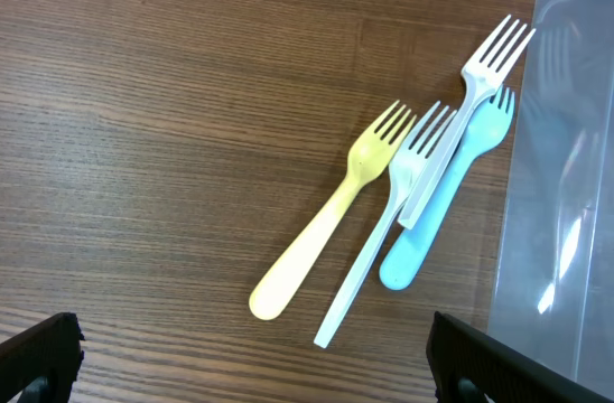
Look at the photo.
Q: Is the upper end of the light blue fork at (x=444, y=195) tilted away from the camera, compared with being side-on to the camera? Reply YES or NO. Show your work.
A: Ends: upper (x=508, y=89); lower (x=387, y=287)
Axis, lower to upper (right, down, forward): (0.53, -0.84, 0.13)
Result: YES
